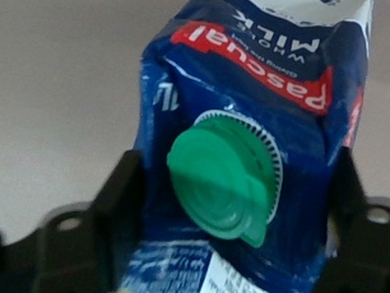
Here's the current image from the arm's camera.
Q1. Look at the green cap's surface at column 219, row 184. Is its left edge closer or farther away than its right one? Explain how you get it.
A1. Normal (right, down, forward): x=-0.54, y=0.39, z=-0.74
Result: Farther away.

